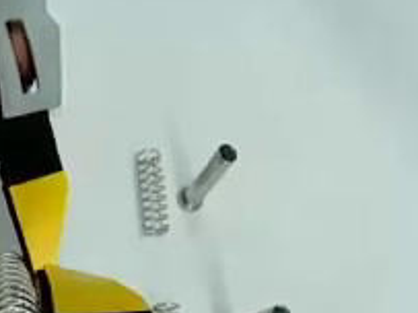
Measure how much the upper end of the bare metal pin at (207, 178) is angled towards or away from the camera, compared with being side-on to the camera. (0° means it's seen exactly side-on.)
towards by 55°
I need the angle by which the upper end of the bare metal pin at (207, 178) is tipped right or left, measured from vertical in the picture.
right by 39°
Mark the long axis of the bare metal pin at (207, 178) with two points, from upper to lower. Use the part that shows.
(232, 147) and (182, 207)
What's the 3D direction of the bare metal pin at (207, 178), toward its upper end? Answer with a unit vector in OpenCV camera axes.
[0.37, -0.49, -0.79]
